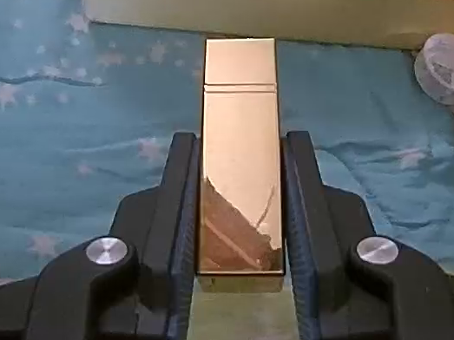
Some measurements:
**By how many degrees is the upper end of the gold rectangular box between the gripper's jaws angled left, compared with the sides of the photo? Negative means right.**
1

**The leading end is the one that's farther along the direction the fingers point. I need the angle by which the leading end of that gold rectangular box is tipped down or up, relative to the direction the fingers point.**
up by 40°

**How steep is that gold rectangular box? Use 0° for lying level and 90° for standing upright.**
12°

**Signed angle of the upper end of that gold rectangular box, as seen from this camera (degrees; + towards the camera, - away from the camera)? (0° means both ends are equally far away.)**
-19

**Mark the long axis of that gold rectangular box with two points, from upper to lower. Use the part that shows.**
[237, 39] and [242, 286]

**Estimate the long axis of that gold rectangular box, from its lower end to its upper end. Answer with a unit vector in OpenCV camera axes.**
x=-0.01, y=-0.95, z=0.30

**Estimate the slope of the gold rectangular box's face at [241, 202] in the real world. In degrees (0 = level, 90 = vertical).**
18°

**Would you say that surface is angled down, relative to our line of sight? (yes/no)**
no

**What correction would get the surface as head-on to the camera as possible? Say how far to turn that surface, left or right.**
0°

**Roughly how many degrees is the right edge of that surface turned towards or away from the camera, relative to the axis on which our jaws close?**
0°

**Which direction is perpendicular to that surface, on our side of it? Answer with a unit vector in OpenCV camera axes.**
x=-0.02, y=-0.26, z=-0.97

